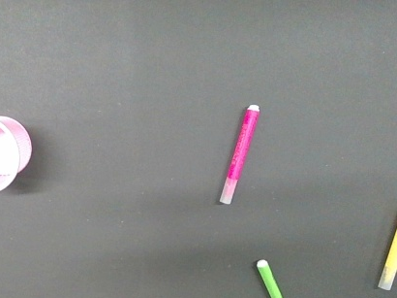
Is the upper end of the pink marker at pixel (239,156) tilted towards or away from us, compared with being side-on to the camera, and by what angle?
Towards us by 3°.

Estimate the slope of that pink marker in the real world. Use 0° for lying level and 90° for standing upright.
0°.

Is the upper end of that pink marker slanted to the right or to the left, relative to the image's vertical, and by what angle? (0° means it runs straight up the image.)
To the right by 17°.

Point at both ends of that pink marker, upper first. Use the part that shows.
(255,105) and (224,203)

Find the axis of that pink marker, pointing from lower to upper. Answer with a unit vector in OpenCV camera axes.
[0.24, -0.97, -0.06]

